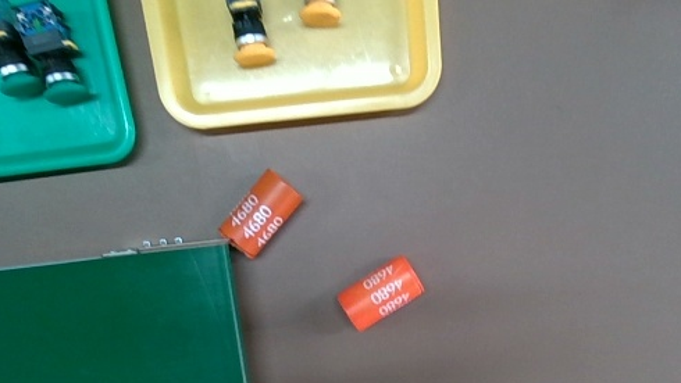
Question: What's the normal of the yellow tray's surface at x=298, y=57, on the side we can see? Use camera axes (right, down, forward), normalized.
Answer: x=0.03, y=-0.01, z=-1.00

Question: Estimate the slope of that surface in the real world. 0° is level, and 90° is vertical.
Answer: 0°

